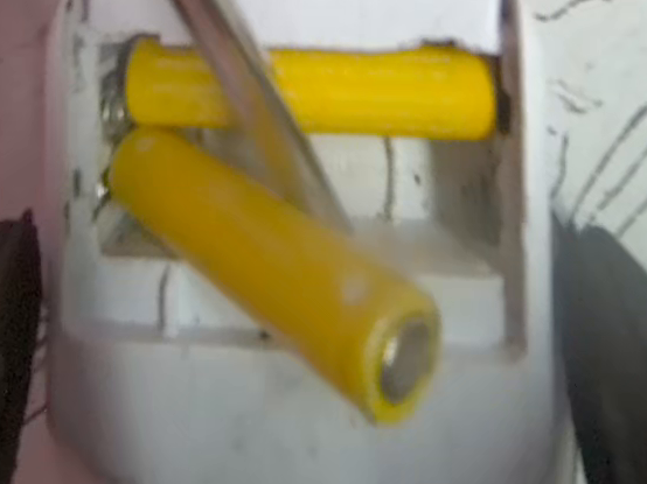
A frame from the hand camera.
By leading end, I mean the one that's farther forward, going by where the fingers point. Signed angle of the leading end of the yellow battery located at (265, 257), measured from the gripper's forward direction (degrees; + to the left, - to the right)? 46
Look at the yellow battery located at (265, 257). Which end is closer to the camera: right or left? the right end
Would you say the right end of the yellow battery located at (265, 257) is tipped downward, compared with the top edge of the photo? yes
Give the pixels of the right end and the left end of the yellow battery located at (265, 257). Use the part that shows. (428, 383) and (118, 144)
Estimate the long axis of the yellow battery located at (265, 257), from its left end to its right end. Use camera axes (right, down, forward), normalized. [0.74, 0.44, -0.50]
